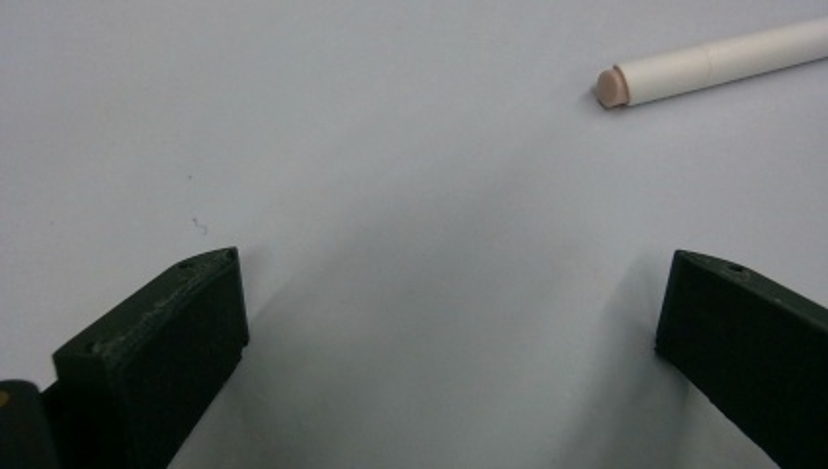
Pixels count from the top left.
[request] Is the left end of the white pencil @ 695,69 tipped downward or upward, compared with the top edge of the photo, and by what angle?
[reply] 13° downward
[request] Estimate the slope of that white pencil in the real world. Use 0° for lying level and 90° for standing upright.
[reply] 0°
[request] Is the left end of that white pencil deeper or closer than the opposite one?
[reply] Closer
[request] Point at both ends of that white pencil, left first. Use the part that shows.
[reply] 596,92 and 827,38
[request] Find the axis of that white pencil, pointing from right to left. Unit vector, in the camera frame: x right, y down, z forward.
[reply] x=-0.96, y=0.25, z=-0.12
